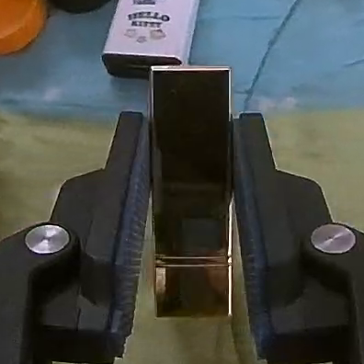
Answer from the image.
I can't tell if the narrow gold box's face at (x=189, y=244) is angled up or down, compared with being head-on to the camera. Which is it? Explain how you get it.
Normal (right, down, forward): (-0.10, 0.27, -0.96)
Result: Down.
